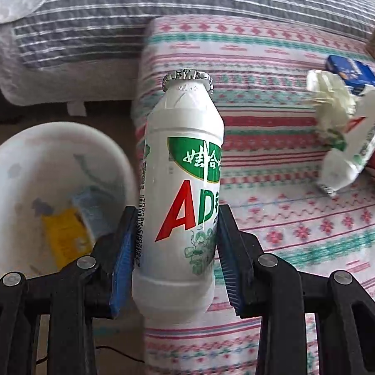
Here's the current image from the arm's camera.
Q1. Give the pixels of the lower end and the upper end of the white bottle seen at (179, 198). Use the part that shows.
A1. (166, 326) and (191, 69)

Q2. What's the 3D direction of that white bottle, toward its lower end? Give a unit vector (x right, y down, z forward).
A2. (-0.09, 1.00, 0.01)

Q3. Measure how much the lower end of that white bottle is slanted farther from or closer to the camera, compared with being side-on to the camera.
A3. Farther from the camera by 4°.

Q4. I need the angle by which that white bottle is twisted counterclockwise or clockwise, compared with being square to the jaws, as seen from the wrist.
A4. Clockwise by 6°.

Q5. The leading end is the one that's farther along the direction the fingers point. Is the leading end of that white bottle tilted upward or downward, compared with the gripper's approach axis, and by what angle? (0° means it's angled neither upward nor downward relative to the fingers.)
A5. Upward by 67°.

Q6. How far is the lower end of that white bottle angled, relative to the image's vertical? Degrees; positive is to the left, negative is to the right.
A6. 5

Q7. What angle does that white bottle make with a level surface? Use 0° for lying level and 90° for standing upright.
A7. 26°.

